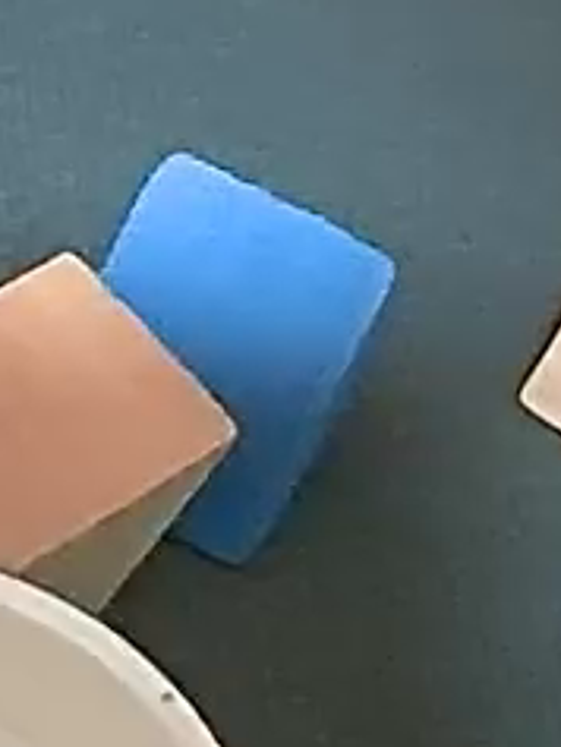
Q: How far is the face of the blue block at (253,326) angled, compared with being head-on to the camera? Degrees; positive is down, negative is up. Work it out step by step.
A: Normal (right, down, forward): (-0.08, -0.13, -0.99)
Result: -9
